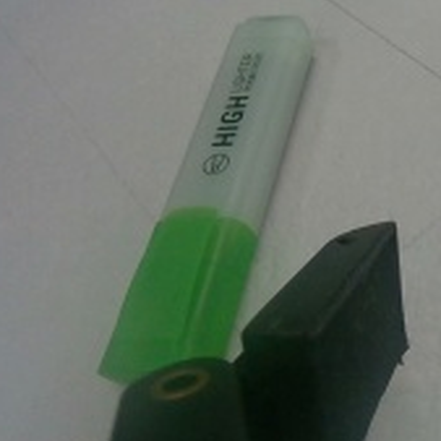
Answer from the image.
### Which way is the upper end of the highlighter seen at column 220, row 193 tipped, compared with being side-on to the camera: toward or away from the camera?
away

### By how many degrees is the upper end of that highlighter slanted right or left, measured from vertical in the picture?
right by 20 degrees

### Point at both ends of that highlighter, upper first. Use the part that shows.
column 285, row 13 and column 151, row 386

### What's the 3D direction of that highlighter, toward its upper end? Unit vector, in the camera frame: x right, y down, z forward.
(0.26, -0.84, 0.48)

